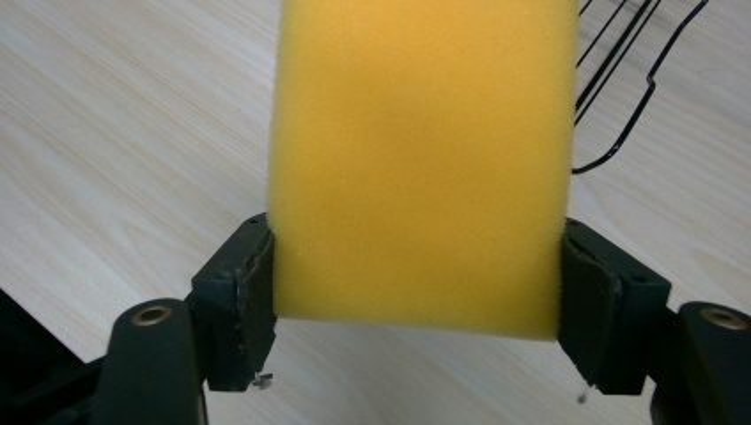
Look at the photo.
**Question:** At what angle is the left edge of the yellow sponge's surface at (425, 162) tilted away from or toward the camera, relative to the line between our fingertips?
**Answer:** 4° away

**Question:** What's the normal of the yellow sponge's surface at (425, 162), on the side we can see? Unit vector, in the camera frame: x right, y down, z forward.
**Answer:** [-0.06, 0.05, -1.00]

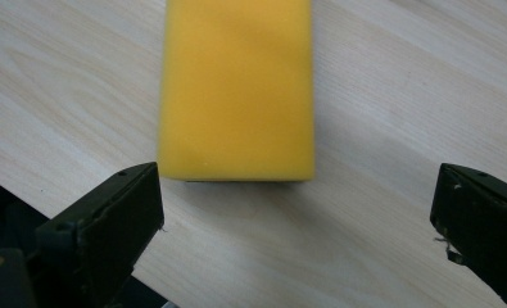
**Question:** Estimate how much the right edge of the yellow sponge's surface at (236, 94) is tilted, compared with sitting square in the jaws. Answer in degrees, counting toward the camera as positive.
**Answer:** 1

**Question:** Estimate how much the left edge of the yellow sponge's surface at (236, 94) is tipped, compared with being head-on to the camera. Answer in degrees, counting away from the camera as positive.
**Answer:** 7

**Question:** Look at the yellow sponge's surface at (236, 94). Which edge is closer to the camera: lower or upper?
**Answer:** Lower

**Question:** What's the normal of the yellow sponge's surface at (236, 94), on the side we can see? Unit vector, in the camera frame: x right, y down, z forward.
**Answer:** [-0.07, -0.15, -0.99]

